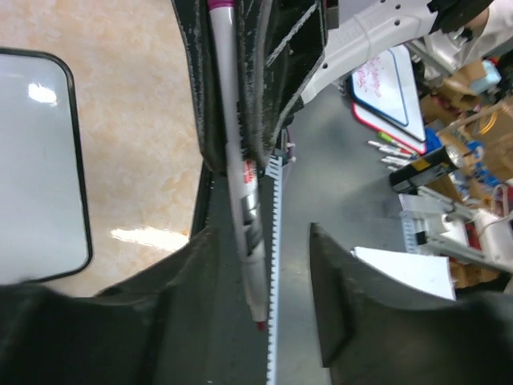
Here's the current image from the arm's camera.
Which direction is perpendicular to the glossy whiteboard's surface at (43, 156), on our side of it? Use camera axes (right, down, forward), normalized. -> x=0.58, y=0.26, z=-0.77
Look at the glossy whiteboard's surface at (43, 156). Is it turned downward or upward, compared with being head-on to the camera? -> Down.
